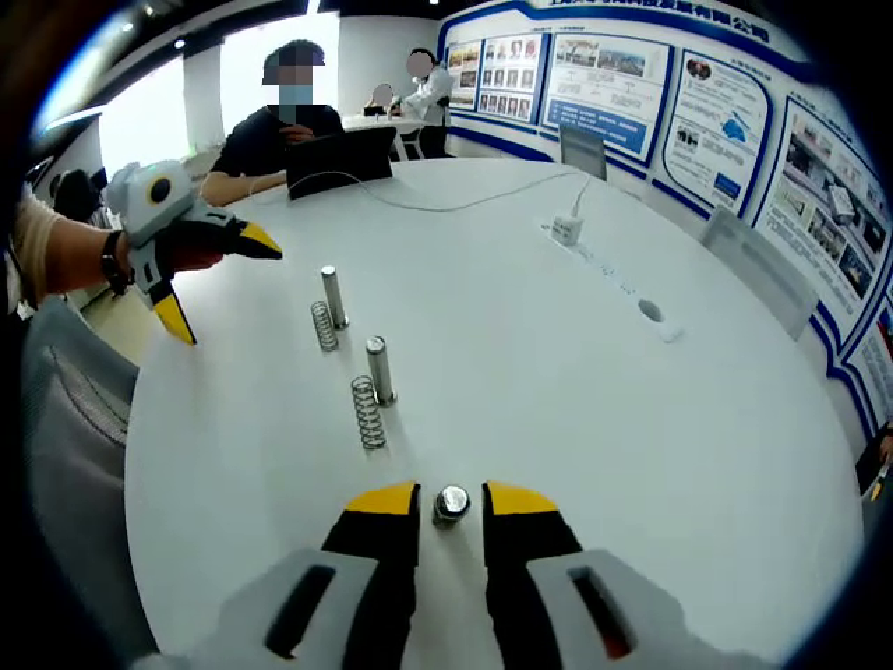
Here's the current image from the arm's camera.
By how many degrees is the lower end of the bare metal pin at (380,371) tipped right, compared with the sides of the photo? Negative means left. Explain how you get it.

Ends: lower (387,404); upper (373,336)
Result: 11

